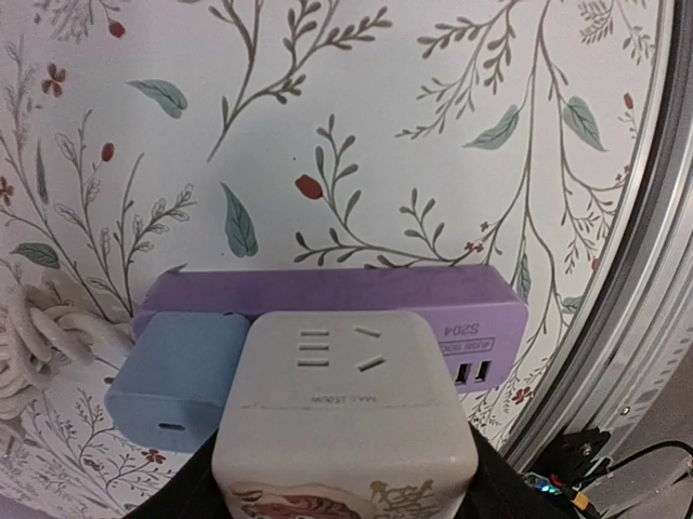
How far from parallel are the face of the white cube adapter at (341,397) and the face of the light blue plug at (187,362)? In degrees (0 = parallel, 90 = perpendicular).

8 deg

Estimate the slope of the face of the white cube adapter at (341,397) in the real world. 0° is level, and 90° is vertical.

88 deg

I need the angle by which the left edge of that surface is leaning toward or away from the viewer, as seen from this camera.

0 deg

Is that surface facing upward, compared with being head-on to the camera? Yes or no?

Yes

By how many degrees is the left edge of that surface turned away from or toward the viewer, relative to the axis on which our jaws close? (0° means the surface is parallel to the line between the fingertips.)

0 deg

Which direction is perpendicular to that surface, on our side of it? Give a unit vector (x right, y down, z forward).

(0.01, -0.91, -0.41)

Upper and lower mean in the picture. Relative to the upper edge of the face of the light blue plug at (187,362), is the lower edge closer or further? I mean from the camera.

Closer

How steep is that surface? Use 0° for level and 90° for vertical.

85 deg

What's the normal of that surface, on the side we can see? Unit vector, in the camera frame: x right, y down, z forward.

(-0.02, -0.85, -0.53)

